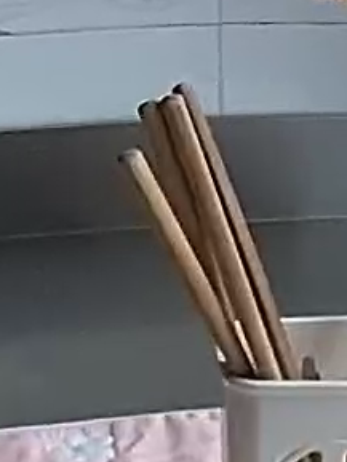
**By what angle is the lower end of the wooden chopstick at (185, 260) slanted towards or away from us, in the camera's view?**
34 deg away.

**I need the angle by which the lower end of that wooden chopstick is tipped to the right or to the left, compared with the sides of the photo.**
26 deg right.

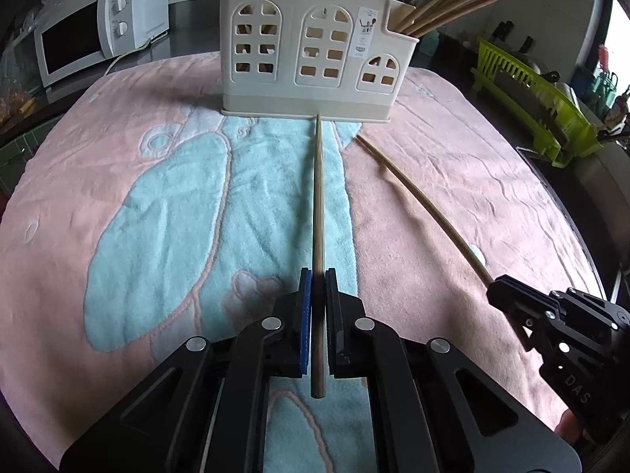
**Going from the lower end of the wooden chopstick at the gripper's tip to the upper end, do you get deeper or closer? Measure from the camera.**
Deeper.

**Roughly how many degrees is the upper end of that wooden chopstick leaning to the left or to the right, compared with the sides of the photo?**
0 deg.

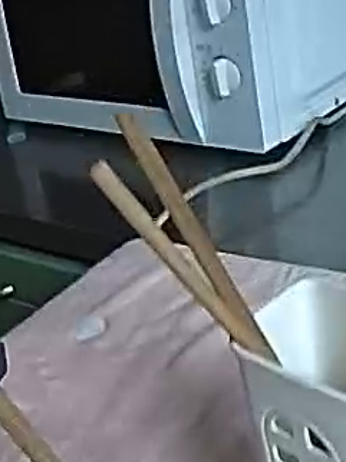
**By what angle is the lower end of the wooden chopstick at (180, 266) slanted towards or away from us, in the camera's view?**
16 deg away.

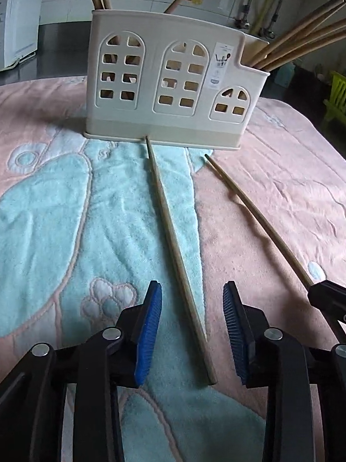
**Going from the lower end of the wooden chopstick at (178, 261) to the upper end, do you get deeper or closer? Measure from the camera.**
Deeper.

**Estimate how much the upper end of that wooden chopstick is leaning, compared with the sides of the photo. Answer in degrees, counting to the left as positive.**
15

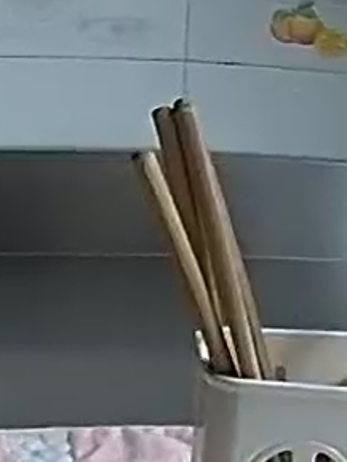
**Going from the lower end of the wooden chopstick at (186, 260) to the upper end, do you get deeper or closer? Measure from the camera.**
Closer.

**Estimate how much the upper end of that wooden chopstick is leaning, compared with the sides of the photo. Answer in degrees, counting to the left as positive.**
20

